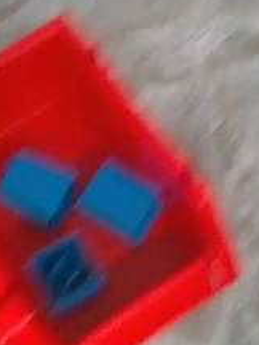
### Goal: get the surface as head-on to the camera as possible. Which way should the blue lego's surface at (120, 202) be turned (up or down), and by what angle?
Turn it down by 14°

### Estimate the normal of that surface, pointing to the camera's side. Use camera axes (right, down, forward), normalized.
[-0.02, -0.28, -0.96]

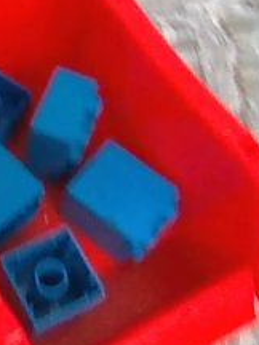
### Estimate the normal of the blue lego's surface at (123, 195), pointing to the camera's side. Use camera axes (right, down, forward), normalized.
[0.22, -0.36, -0.91]

